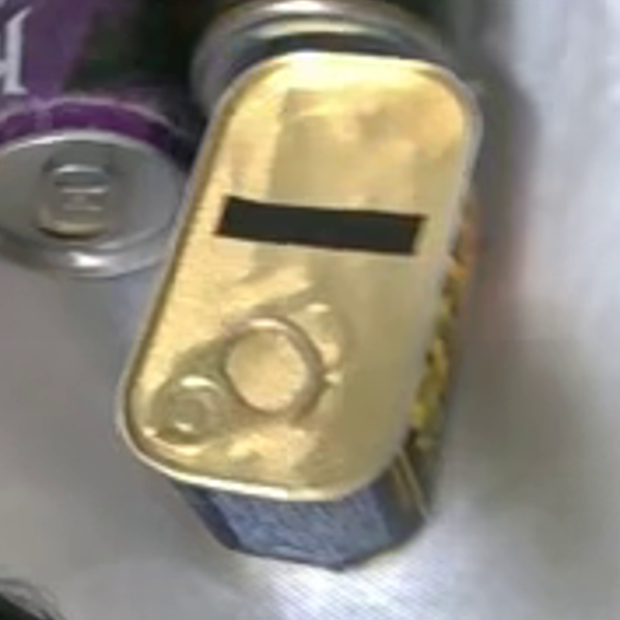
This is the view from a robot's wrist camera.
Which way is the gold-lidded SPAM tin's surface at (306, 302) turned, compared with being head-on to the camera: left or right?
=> left
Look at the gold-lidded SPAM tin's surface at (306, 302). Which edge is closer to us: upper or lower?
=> lower
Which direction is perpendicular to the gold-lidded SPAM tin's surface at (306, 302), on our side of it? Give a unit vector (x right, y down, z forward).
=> [-0.13, -0.47, -0.87]
